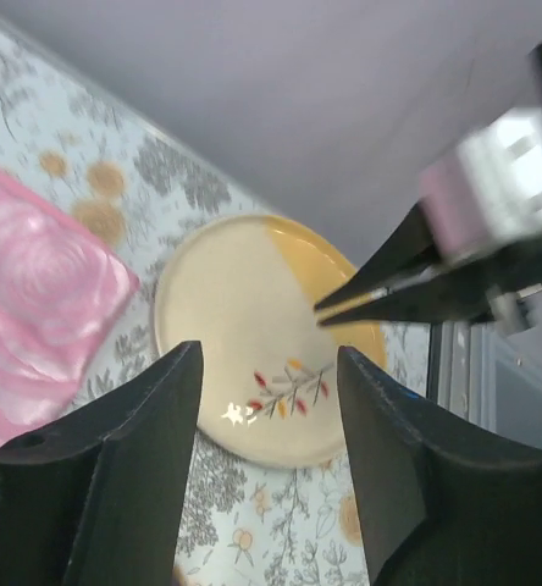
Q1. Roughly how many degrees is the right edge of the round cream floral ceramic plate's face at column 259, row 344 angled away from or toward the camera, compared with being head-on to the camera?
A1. away from the camera by 34°

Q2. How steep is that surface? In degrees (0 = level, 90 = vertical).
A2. 1°

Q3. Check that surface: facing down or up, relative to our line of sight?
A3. up

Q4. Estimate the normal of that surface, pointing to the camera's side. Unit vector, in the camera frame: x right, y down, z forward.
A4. (0.55, -0.38, -0.74)

